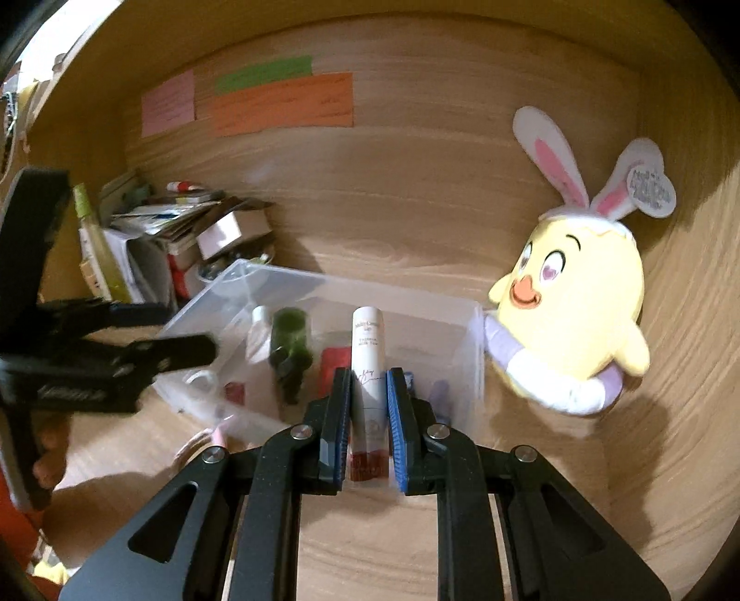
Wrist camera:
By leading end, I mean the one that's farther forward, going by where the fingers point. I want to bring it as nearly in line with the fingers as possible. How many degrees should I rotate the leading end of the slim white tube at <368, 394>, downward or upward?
turn it downward by 39°
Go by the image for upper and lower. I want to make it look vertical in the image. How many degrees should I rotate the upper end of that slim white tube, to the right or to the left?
turn it to the right by 2°
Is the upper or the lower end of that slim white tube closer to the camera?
the lower end
